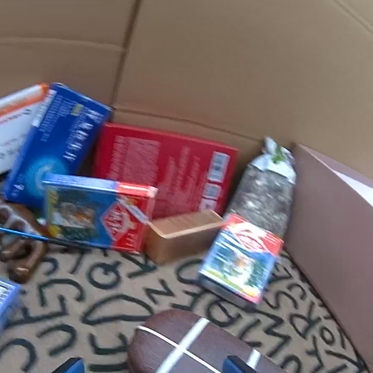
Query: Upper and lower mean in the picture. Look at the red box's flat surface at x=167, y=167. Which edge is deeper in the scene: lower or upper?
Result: lower
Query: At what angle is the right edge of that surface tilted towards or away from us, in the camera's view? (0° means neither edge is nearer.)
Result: away by 23°
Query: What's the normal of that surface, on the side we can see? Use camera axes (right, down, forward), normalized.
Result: (0.43, 0.31, -0.85)
